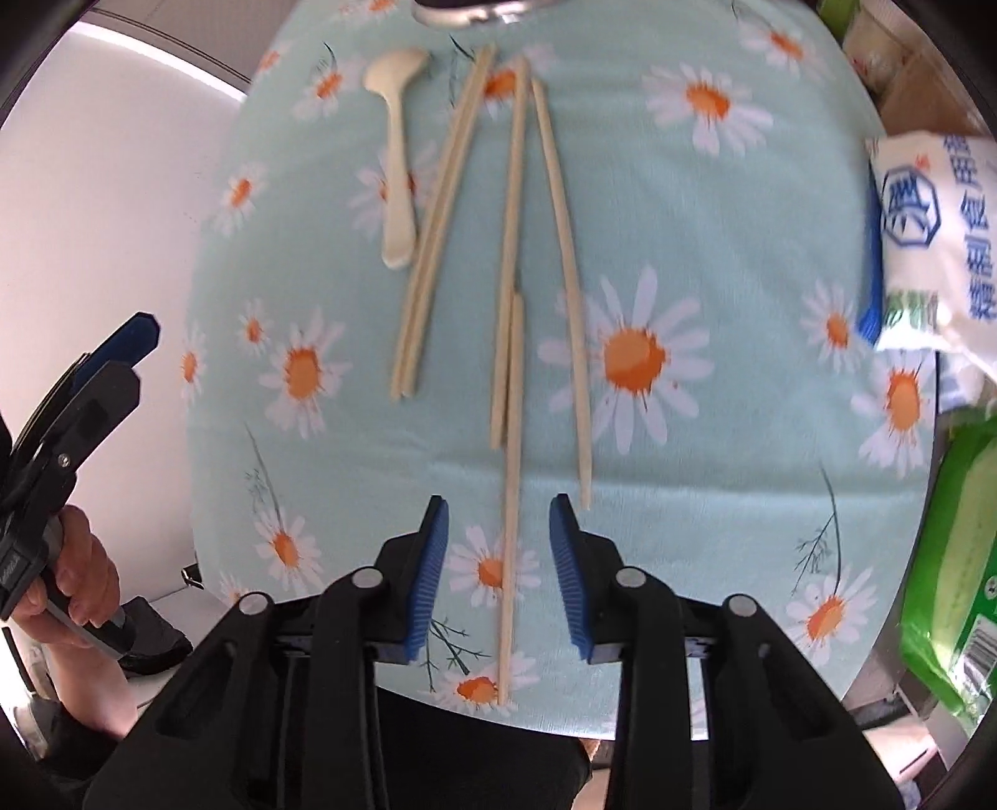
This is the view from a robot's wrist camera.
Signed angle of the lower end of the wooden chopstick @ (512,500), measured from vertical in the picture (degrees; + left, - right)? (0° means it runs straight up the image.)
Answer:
2
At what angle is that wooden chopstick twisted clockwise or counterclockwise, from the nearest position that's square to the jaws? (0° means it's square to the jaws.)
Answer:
clockwise by 1°
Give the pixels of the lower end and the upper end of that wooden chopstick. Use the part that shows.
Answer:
(502,704) and (518,292)
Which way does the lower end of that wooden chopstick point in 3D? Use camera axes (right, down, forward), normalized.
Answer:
(-0.03, 1.00, 0.06)
